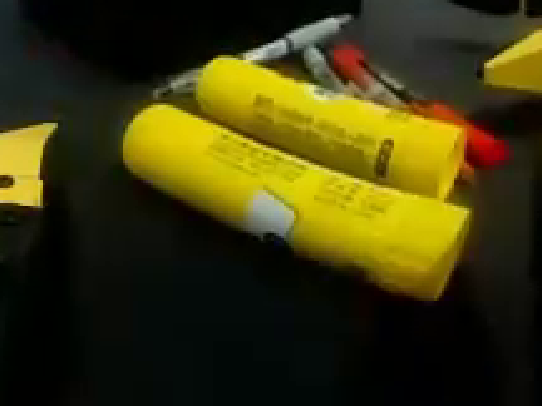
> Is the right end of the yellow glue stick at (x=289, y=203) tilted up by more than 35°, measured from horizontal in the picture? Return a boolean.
false
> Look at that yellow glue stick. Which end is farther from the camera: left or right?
left
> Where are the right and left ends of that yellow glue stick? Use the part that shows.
(x=459, y=256) and (x=126, y=131)
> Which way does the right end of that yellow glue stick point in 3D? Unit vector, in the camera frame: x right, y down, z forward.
(0.83, 0.35, -0.44)
